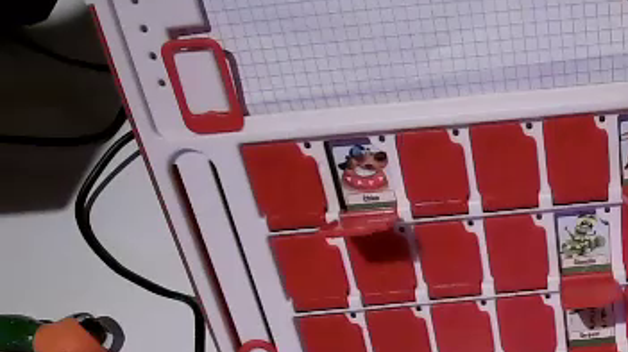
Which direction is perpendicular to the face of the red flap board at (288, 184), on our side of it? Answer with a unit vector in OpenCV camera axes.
x=-0.28, y=0.19, z=-0.94
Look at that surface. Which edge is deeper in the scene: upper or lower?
the lower edge
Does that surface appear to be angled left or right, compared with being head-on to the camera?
left
